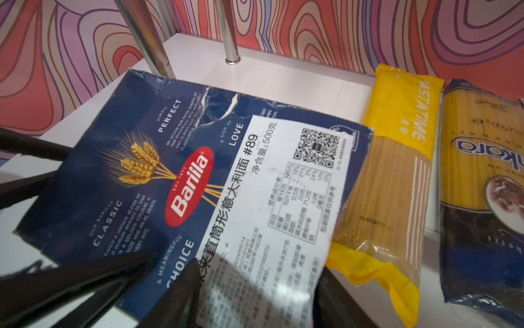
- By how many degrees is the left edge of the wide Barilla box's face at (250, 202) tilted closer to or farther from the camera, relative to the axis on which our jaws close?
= Farther by 13 degrees
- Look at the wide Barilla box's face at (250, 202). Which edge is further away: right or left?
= Left
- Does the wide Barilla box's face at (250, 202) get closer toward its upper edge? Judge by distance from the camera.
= No
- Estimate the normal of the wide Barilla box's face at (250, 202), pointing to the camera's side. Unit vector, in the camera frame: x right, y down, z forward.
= (-0.18, -0.43, -0.88)
